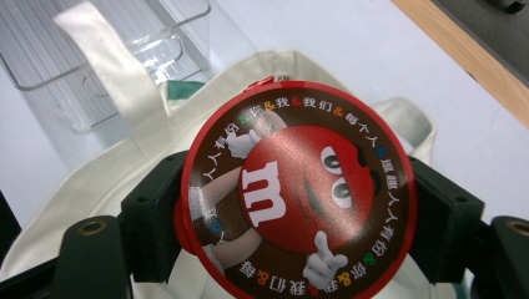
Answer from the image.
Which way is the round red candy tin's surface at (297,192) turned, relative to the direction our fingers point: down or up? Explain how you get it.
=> Normal (right, down, forward): (0.03, -0.21, -0.98)
Fingers: (-0.01, -0.30, 0.96)
Result: Up.
